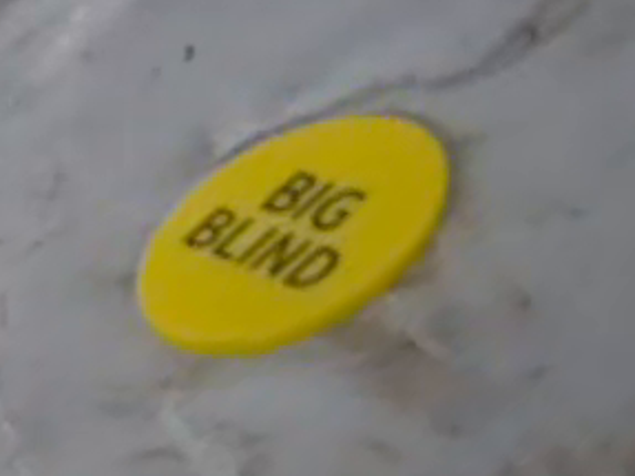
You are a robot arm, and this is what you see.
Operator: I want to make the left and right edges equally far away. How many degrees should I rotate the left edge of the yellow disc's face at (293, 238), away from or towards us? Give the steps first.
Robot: Normal (right, down, forward): (-0.19, -0.64, -0.75)
Result: Turn it 15 degrees towards us
